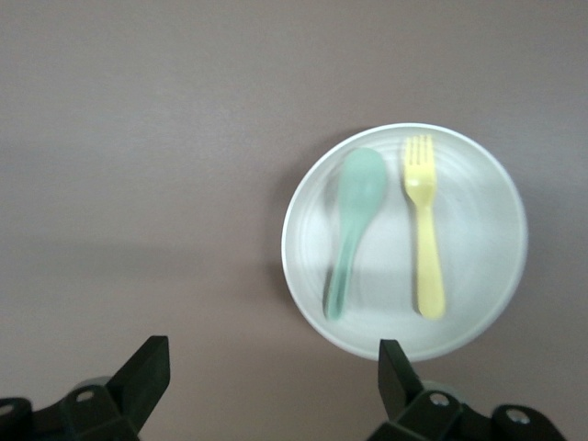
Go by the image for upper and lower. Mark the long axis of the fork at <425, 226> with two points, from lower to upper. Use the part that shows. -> <433, 318> and <416, 135>
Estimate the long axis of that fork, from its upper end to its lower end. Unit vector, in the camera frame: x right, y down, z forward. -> (0.15, 0.98, 0.15)
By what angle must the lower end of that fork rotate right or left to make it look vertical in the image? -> Turn it 5° left
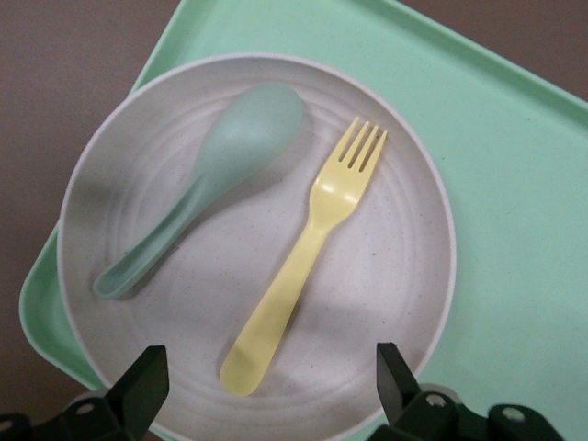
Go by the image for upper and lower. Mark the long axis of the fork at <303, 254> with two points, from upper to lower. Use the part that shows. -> <371, 123> and <231, 394>
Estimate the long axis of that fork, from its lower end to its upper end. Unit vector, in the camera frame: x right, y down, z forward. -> (0.46, -0.89, -0.03)
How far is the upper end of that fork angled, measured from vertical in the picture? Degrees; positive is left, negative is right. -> -27
